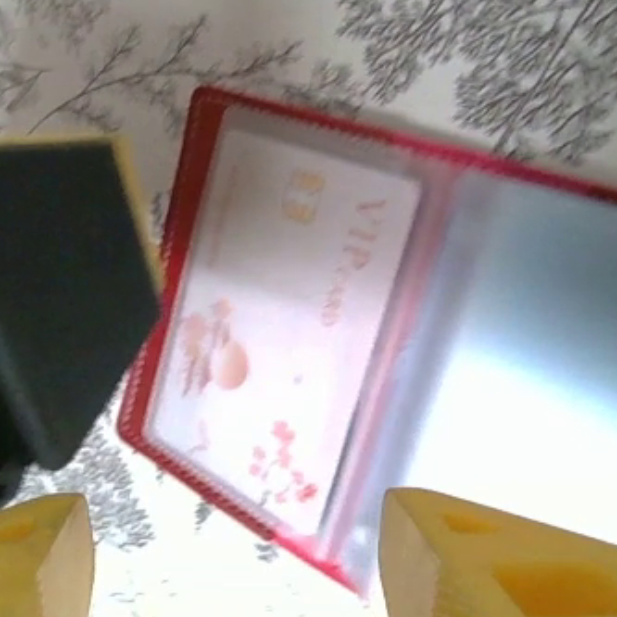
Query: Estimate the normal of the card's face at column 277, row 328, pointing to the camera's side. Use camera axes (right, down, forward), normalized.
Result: [-0.53, 0.08, -0.84]
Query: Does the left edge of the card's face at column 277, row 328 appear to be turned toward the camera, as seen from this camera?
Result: No
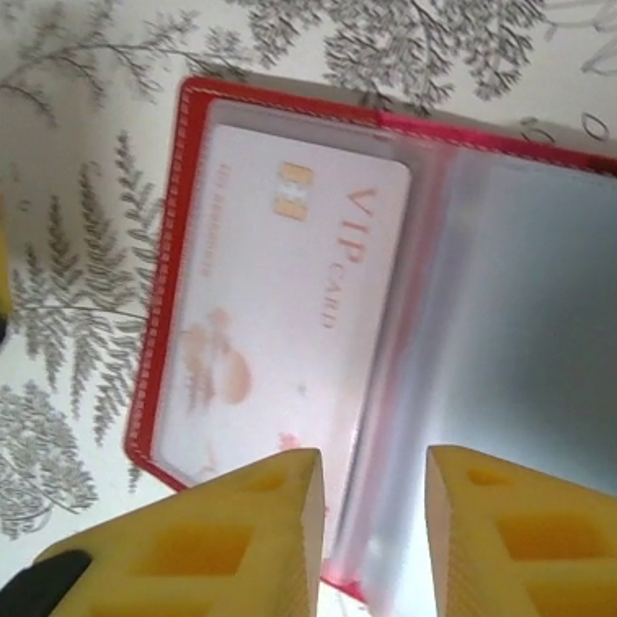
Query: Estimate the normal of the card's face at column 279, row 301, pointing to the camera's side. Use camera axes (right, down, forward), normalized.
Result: [-0.59, 0.12, -0.80]
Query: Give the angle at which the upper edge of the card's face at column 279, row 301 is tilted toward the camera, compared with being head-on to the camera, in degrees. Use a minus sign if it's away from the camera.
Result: 8
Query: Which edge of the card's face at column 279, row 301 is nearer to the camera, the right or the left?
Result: Right
